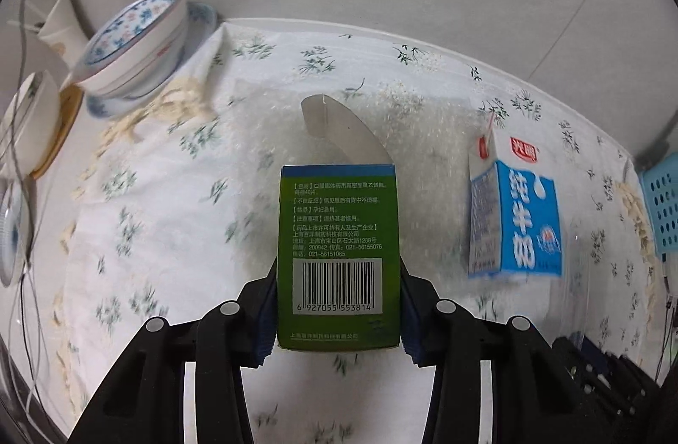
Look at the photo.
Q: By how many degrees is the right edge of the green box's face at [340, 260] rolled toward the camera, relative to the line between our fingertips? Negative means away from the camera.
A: 1
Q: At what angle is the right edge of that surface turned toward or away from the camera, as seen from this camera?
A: away by 1°
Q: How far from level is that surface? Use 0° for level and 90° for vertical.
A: 1°
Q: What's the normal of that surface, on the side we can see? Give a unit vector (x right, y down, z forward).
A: (0.01, -0.19, -0.98)
